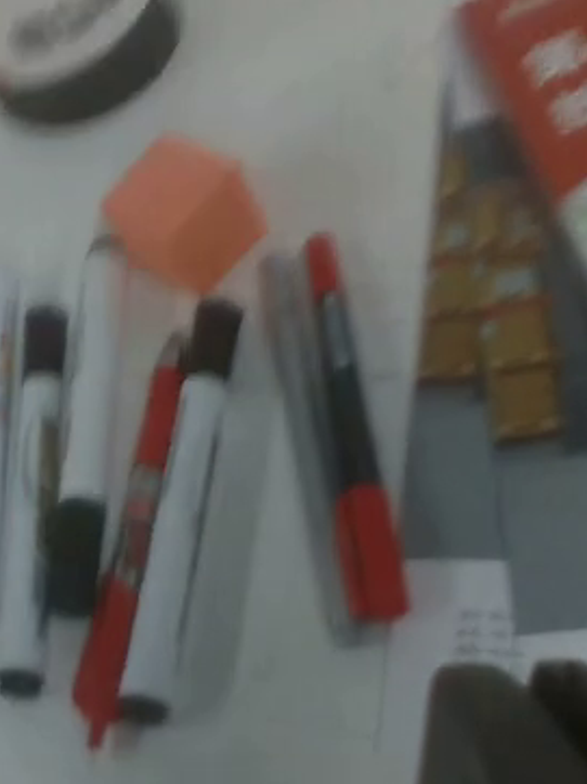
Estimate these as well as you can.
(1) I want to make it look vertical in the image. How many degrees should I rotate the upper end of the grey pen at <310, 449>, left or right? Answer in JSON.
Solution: {"turn": "right", "degrees": 9}
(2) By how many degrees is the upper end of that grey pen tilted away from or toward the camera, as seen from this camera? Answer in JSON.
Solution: {"direction": "away", "degrees": 33}
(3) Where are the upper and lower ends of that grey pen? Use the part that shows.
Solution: <279, 252> and <341, 645>
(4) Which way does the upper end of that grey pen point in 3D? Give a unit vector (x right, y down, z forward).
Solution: x=-0.13, y=-0.81, z=0.58
